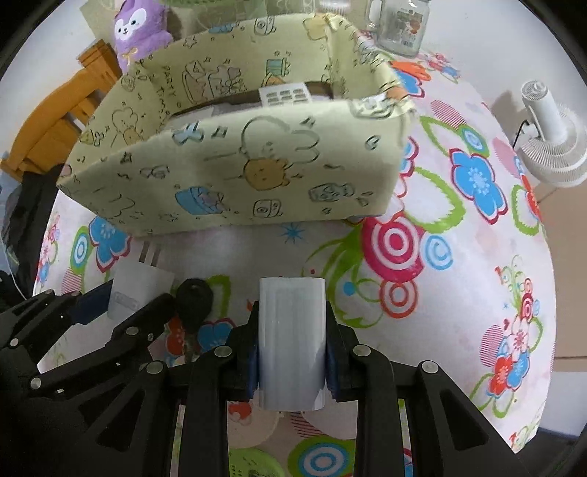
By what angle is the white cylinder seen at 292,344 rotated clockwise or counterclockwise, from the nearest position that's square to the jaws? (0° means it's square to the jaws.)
2° counterclockwise

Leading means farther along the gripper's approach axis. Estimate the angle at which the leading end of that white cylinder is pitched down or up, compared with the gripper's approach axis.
58° up

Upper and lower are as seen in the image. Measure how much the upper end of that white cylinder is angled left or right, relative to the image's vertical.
1° left

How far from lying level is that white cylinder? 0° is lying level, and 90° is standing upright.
1°

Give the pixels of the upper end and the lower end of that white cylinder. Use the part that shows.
291,277 and 294,411

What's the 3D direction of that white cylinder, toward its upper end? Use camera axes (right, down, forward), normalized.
x=-0.02, y=-0.94, z=0.35

